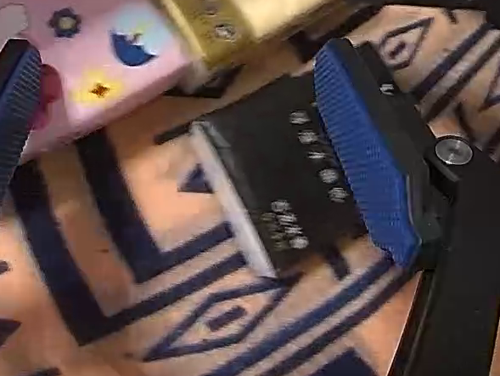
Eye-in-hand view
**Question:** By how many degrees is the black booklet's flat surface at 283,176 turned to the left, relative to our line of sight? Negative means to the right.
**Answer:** -19

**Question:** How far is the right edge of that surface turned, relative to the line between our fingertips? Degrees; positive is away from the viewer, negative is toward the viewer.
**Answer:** 8

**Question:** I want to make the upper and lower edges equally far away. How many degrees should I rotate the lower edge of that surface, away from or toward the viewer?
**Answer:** turn it away from the viewer by 11°

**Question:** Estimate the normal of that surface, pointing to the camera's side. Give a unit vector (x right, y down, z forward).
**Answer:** (0.27, -0.16, -0.95)

